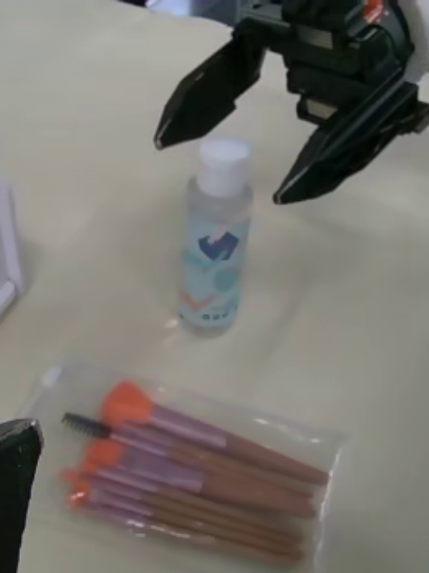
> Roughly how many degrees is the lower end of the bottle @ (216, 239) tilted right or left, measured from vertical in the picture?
Left by 6 deg.
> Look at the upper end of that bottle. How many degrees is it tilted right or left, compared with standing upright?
0 deg.
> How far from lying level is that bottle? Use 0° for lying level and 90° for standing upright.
85 deg.
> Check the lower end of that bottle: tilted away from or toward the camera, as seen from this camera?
Away.
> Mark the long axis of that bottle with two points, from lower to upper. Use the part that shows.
(206, 335) and (226, 137)
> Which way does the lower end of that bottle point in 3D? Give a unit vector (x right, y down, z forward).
(-0.09, 0.82, 0.56)
